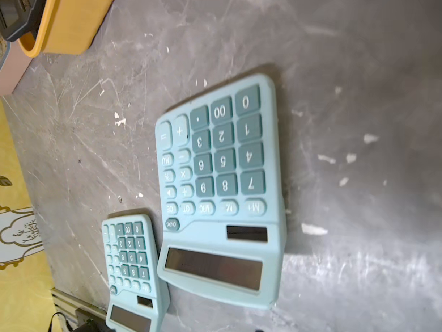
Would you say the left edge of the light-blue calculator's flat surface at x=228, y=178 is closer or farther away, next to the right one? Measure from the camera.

Farther away.

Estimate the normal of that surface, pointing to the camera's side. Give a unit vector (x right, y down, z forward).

(-0.58, -0.02, -0.81)

